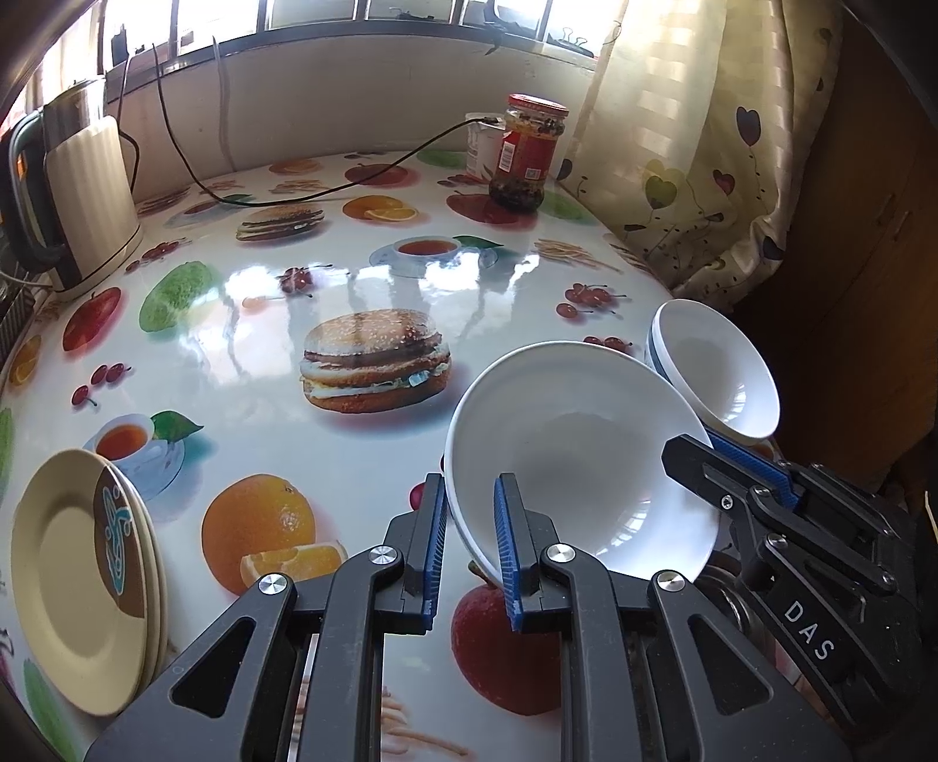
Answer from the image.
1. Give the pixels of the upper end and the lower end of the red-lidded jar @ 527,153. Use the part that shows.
540,98 and 513,210
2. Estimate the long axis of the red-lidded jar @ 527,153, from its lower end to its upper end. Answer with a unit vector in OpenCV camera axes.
x=0.14, y=-0.62, z=-0.77
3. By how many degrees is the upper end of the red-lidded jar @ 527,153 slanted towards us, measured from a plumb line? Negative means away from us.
-1
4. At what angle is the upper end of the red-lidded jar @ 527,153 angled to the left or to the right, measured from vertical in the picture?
13 degrees to the right
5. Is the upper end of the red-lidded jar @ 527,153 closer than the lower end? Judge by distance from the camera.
yep
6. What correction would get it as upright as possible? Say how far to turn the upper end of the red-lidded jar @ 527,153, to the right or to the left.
turn it 2 degrees to the right
